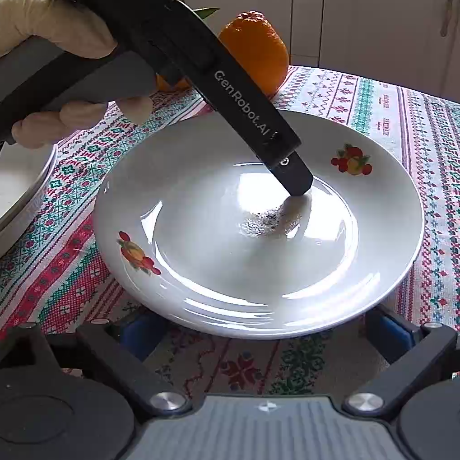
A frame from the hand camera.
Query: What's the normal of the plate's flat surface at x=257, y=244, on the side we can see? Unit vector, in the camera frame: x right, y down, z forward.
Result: [-0.01, -0.65, -0.76]
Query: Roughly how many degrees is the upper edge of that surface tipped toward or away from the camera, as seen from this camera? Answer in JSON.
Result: {"direction": "away", "degrees": 38}
